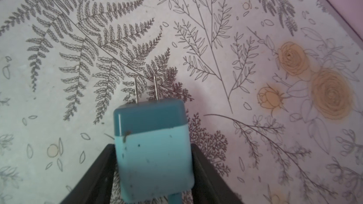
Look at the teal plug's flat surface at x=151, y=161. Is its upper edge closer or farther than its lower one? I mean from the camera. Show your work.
Normal (right, down, forward): (0.29, 0.11, -0.95)
Result: Closer.
